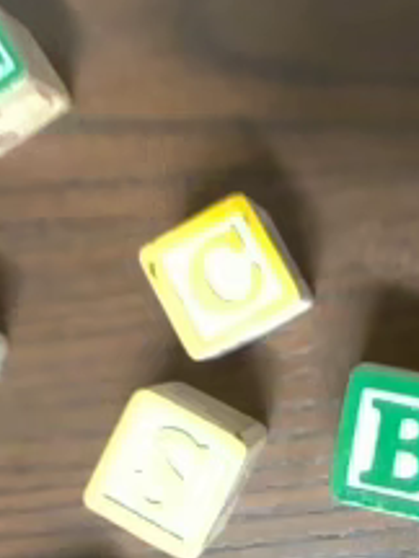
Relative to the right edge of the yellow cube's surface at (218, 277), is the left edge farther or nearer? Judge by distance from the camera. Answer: Farther
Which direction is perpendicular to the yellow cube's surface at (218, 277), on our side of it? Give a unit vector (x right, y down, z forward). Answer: x=-0.20, y=-0.06, z=-0.98
